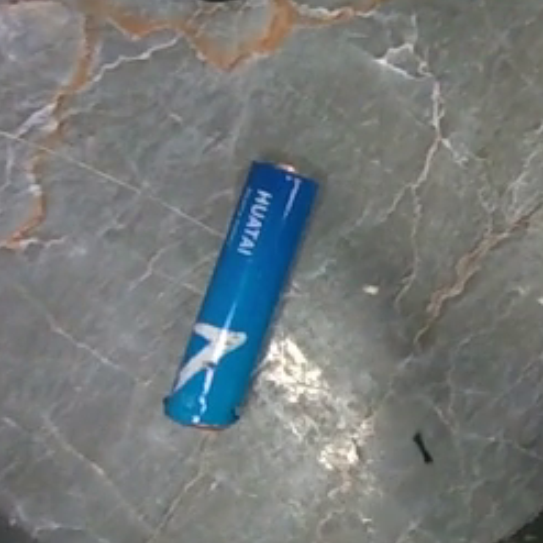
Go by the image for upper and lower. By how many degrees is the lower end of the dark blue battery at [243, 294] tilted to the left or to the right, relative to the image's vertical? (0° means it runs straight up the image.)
Left by 19°

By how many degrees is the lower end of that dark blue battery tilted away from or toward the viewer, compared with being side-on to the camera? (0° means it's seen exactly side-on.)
Away by 8°

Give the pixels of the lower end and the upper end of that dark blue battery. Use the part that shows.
[198, 426] and [287, 167]

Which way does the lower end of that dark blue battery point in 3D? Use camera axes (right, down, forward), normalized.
x=-0.30, y=0.95, z=0.11

